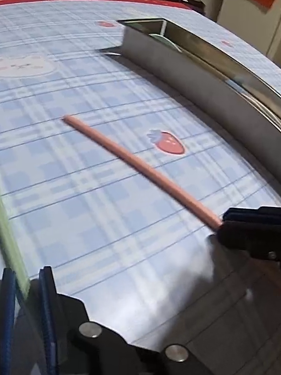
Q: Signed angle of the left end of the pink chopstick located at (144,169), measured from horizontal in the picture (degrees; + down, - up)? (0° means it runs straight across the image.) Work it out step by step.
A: Ends: left (63,115); right (219,228)
Result: -36
